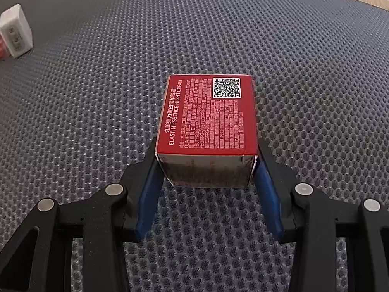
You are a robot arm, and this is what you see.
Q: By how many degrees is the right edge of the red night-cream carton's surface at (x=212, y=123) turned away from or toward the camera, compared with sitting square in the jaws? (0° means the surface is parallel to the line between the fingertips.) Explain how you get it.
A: Normal (right, down, forward): x=-0.10, y=-0.47, z=-0.88
Line between the fingertips: x=1.00, y=0.01, z=-0.05
Result: toward the camera by 3°
